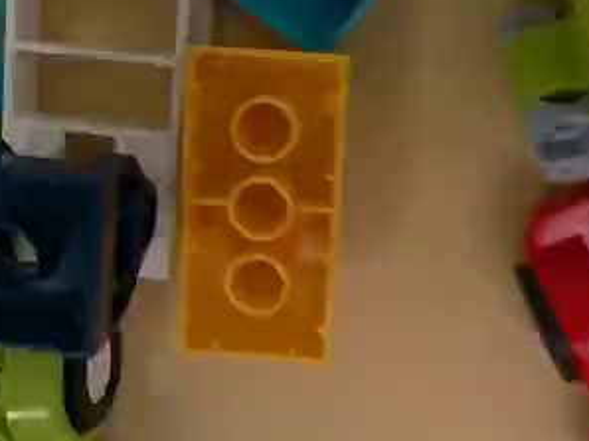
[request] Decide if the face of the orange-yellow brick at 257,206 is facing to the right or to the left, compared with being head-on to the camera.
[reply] Left
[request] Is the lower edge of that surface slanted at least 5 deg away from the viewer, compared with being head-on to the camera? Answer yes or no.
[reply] Yes
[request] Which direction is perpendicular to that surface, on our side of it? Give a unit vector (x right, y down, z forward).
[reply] x=-0.13, y=0.26, z=-0.96
